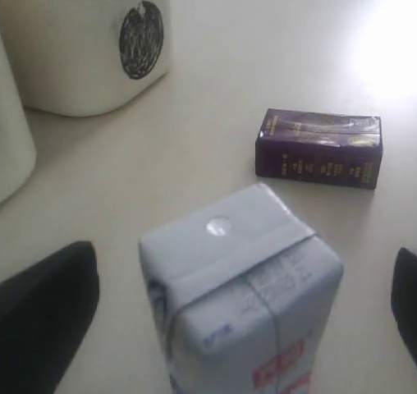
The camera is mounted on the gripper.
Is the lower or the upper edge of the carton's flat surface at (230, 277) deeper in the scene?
The upper edge.
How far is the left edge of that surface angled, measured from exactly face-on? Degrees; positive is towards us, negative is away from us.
-4
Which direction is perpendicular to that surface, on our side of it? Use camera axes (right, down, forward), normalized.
(-0.09, -0.71, -0.69)
